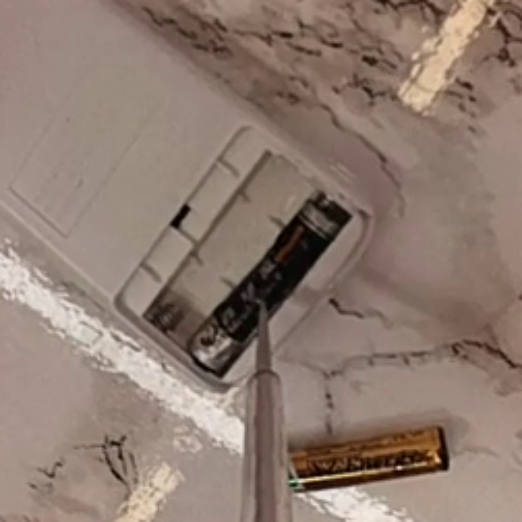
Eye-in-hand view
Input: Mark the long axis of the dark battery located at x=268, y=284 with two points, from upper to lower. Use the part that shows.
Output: x=338, y=202 and x=198, y=364
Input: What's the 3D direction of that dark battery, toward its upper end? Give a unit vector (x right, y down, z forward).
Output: (0.64, -0.75, -0.20)
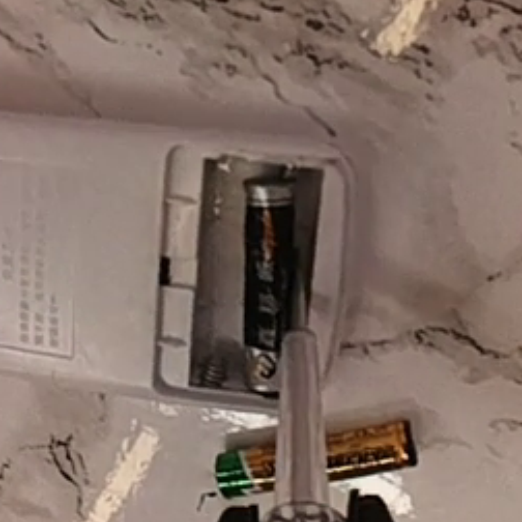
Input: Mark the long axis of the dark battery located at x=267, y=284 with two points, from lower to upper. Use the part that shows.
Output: x=261, y=389 and x=274, y=178
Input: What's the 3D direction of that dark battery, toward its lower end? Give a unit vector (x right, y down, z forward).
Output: (-0.06, 0.99, 0.10)
